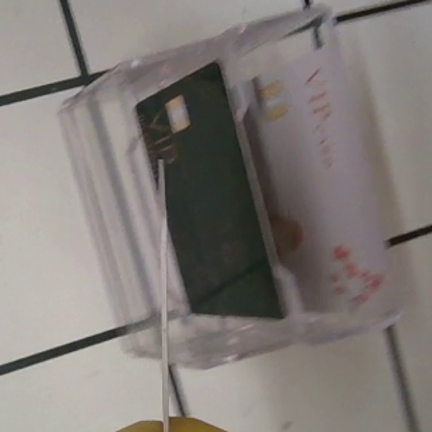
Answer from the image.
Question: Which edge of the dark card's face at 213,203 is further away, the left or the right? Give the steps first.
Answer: Normal (right, down, forward): [-0.74, 0.24, -0.63]
Result: the left edge

